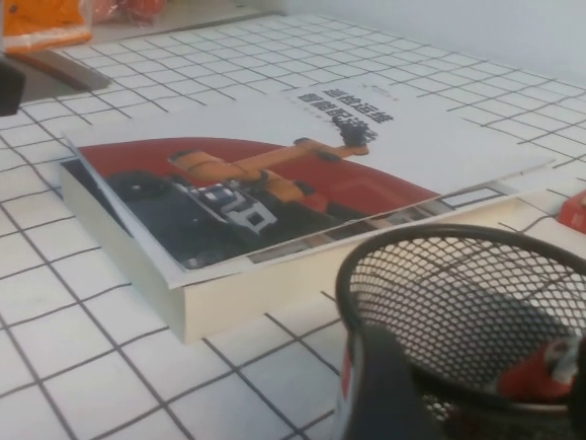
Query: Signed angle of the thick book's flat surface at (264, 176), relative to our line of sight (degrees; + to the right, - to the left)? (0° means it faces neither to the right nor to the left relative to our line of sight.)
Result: 4
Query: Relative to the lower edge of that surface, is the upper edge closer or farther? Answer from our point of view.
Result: farther
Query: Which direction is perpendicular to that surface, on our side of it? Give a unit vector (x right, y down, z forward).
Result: x=0.06, y=-0.86, z=-0.50
